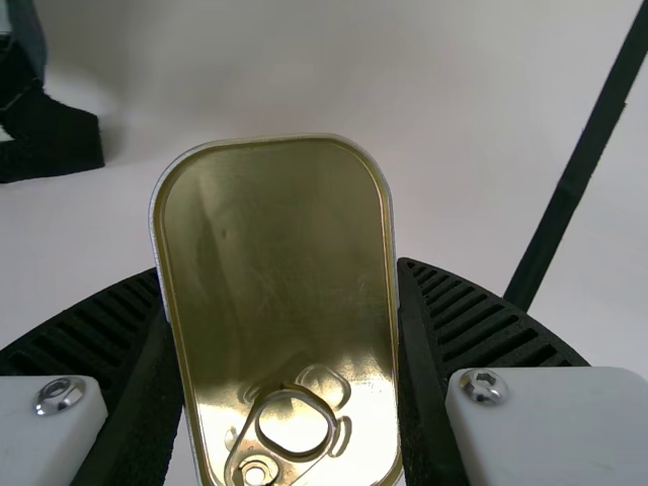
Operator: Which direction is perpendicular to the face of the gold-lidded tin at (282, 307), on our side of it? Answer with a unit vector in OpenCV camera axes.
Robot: x=0.10, y=0.06, z=-0.99
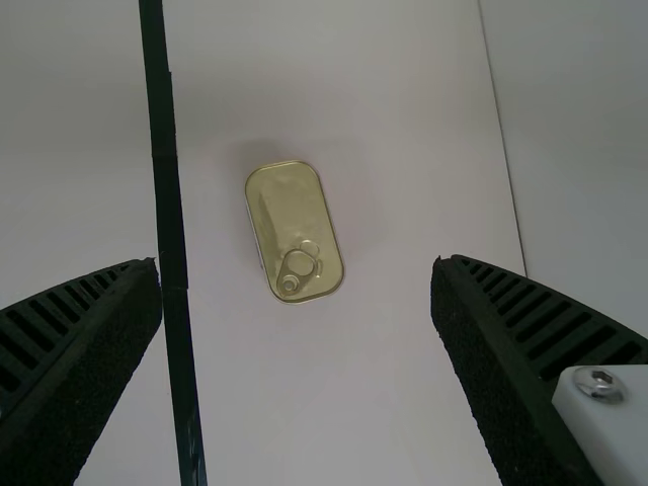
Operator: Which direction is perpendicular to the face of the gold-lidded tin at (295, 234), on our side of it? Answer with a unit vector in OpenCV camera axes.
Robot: x=0.19, y=-0.10, z=-0.98
